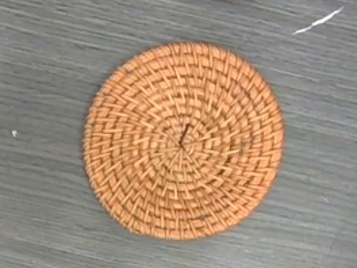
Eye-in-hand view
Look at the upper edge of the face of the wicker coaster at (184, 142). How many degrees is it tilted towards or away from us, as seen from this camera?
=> 3° away.
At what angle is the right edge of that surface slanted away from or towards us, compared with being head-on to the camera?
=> 8° away.
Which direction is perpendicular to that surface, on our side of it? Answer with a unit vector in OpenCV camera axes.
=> [0.12, -0.07, -0.99]
